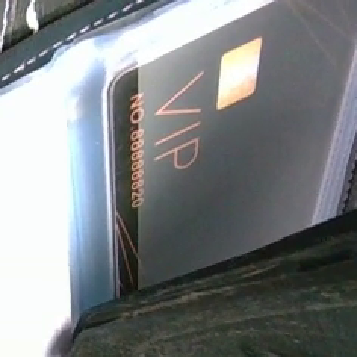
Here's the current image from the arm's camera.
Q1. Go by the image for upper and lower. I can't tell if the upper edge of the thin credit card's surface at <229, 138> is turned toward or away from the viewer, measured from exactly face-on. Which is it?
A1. toward

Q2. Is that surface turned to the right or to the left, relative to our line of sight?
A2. right

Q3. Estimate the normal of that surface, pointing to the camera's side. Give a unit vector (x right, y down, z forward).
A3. (0.64, 0.41, -0.65)

